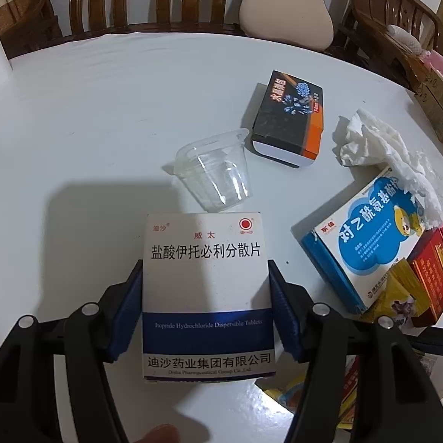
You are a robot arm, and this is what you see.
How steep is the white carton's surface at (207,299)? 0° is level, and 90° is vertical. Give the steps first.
Normal (right, down, forward): x=0.07, y=-0.40, z=-0.91
Up: x=0.11, y=-0.40, z=-0.91
Result: 2 degrees

